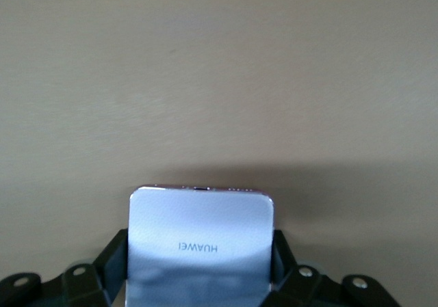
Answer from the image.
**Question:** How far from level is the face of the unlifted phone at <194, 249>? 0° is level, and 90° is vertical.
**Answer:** 1 degree

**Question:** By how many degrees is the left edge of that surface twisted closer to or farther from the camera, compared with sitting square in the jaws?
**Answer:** farther by 2 degrees

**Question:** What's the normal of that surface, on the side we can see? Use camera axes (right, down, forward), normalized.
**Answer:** [-0.03, 0.02, -1.00]

